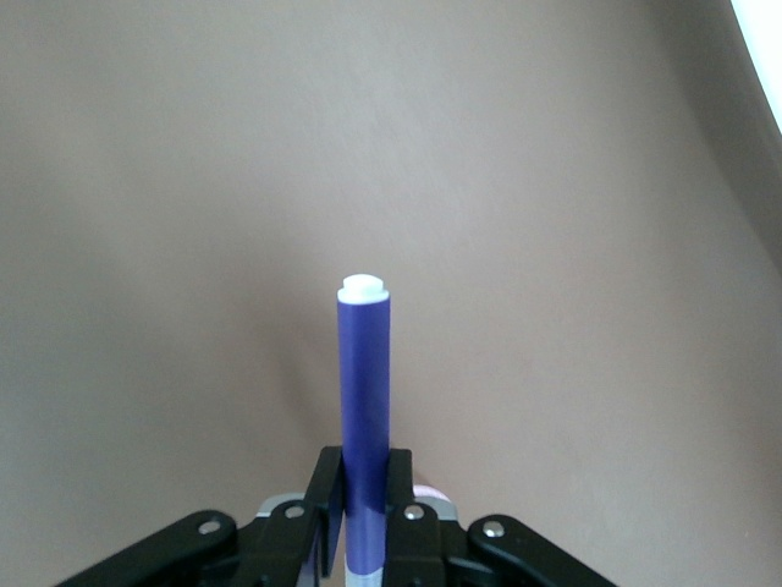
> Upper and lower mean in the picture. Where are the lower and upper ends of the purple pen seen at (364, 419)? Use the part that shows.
(367, 586) and (361, 274)
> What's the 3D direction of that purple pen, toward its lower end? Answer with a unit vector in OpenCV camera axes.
[0.01, 0.98, 0.21]
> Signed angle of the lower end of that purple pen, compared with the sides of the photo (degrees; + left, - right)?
-1
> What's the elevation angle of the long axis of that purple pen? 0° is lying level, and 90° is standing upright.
2 degrees.
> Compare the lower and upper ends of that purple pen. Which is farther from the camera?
Lower.
